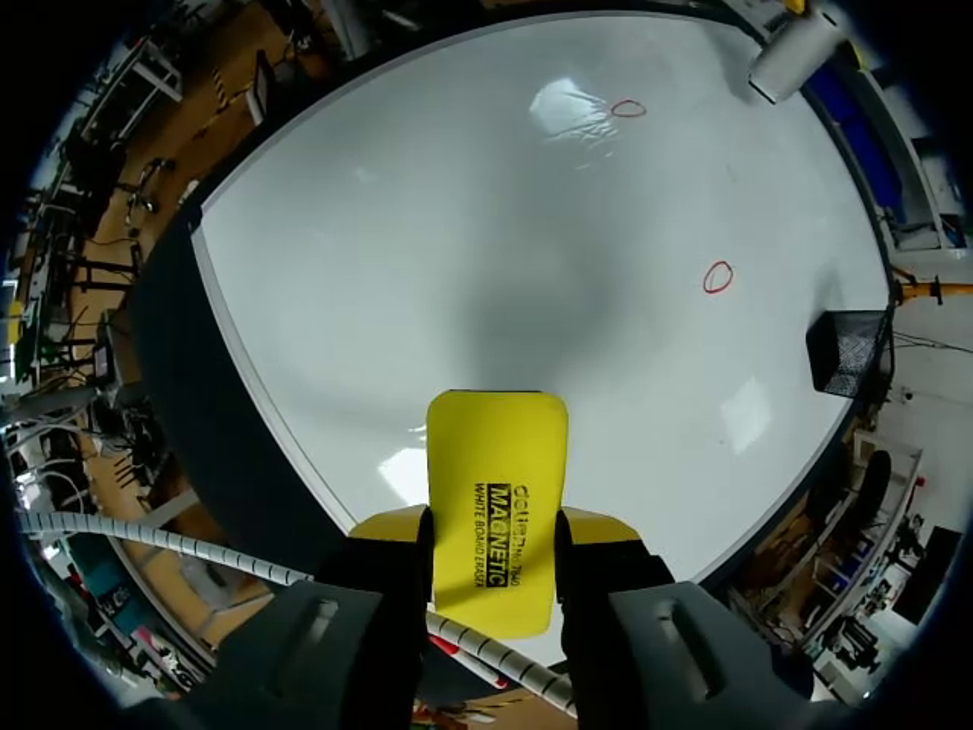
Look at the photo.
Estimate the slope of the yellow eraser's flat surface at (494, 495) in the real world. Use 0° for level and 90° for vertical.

13 deg

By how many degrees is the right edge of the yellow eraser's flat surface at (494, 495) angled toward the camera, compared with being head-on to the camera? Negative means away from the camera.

-2

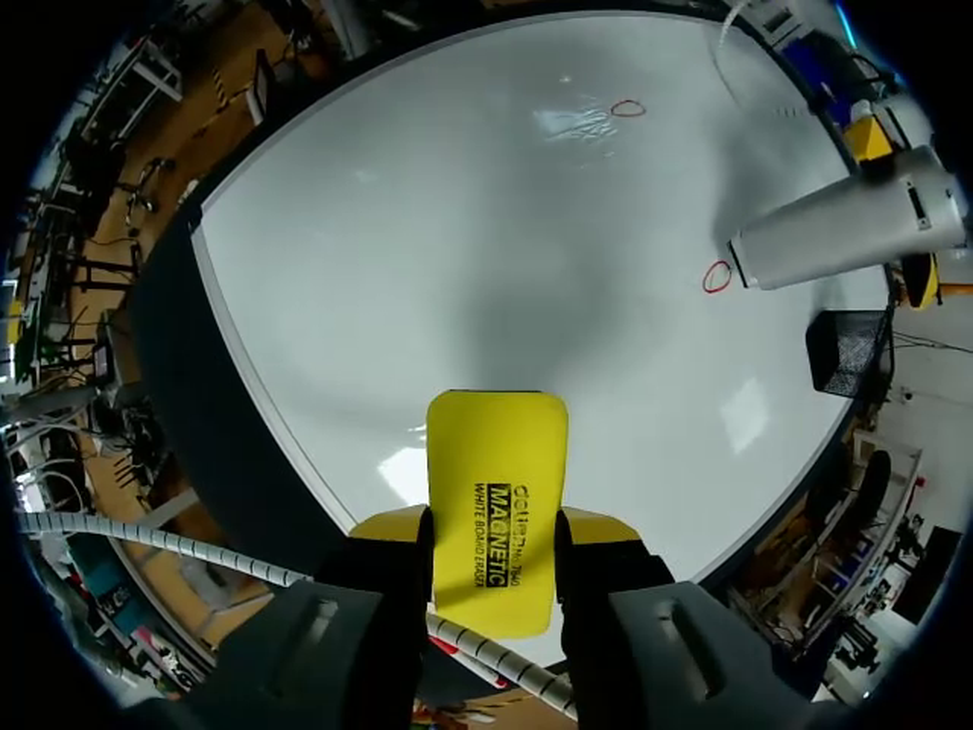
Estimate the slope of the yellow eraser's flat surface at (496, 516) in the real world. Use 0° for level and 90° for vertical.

7 deg

